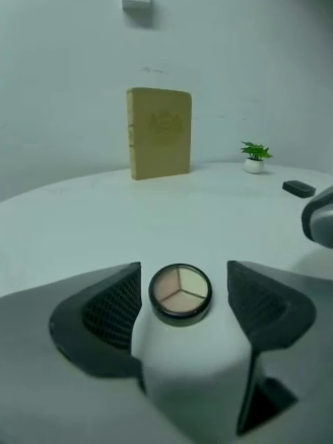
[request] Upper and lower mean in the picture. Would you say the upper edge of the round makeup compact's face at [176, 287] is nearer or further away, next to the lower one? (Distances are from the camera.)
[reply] further away
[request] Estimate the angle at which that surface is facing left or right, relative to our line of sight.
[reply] 2 degrees right
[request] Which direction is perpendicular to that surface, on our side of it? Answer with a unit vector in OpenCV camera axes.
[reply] x=-0.01, y=-0.62, z=-0.78
